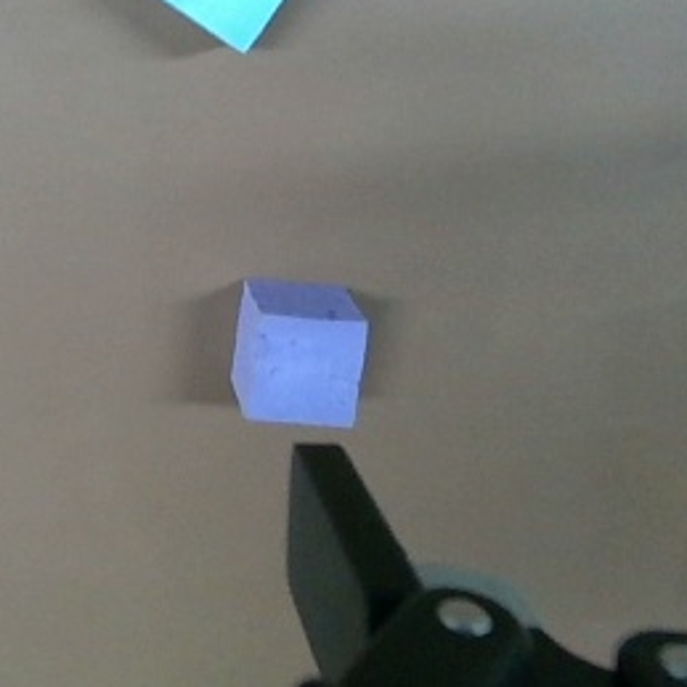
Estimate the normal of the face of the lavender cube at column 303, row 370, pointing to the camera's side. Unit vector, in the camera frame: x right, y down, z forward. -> (0.22, 0.36, -0.91)
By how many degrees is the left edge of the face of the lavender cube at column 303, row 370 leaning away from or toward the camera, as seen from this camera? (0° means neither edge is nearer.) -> Toward by 12 deg
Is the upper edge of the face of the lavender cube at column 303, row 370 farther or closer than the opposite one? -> Closer
